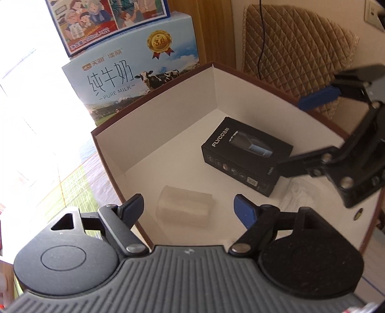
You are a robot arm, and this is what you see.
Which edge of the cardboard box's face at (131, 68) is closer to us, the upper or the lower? upper
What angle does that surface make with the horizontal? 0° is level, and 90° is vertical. 88 degrees
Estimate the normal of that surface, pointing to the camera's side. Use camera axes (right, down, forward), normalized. [0.30, 0.73, -0.62]
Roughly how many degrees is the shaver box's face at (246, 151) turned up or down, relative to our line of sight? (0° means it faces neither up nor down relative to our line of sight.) 36 degrees up
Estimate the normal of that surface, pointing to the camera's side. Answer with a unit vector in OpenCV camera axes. [-0.15, -0.55, -0.82]
